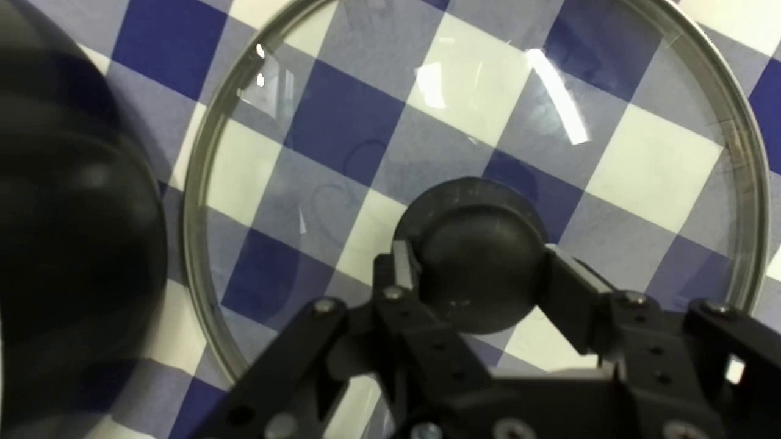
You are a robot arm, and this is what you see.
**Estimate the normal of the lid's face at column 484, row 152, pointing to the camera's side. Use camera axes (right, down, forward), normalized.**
x=-0.06, y=0.13, z=-0.99

